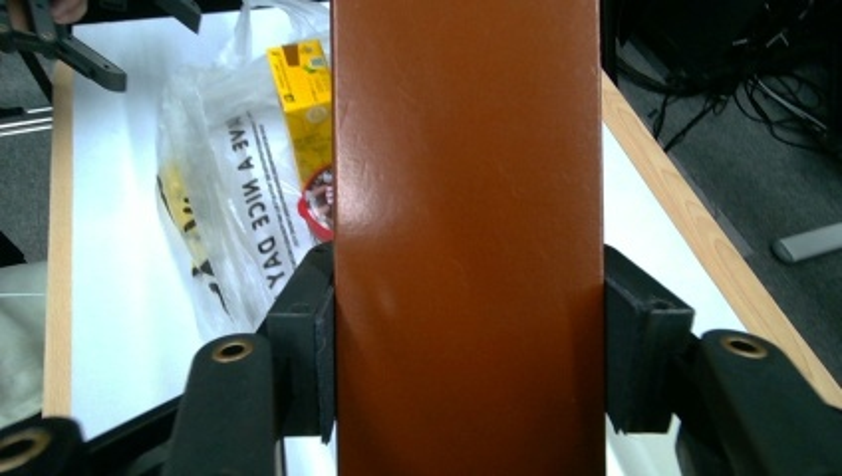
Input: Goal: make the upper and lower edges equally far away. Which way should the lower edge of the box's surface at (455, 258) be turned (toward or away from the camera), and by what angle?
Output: turn it 4° toward the camera
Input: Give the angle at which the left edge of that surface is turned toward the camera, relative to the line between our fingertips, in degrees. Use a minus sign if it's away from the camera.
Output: 0
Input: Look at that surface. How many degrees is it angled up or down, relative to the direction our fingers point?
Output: 16° up
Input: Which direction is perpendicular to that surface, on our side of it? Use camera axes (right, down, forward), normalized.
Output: x=0.01, y=0.03, z=-1.00
